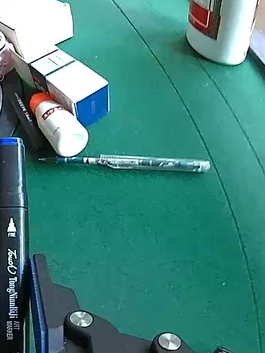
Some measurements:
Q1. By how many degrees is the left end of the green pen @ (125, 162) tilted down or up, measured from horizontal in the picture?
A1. Up by 3 degrees

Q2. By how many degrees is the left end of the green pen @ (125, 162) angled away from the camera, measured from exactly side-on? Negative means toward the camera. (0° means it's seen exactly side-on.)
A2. -4

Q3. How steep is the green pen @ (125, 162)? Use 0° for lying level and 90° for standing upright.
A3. 0 degrees

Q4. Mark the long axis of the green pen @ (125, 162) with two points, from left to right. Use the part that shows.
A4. (38, 159) and (210, 167)

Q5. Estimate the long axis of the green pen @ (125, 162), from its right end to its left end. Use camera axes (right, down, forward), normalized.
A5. x=-0.99, y=-0.05, z=-0.09

